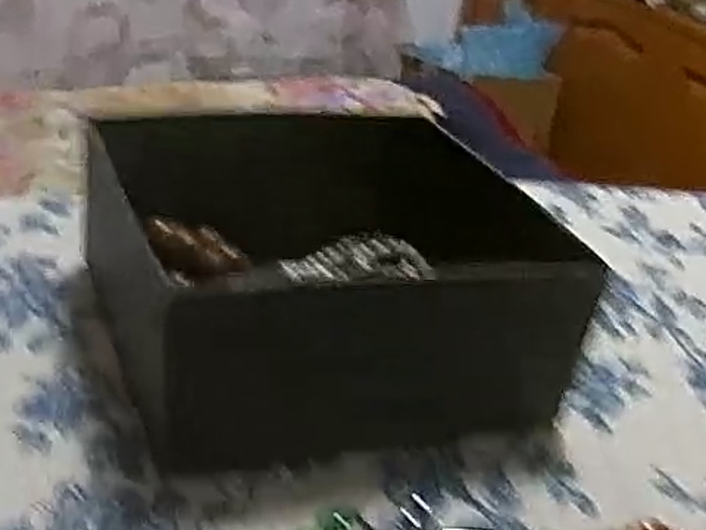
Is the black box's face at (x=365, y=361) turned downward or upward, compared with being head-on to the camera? downward
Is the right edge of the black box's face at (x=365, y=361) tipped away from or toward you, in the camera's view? away from me
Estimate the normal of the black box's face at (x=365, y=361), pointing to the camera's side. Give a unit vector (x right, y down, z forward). x=0.37, y=0.48, z=-0.79
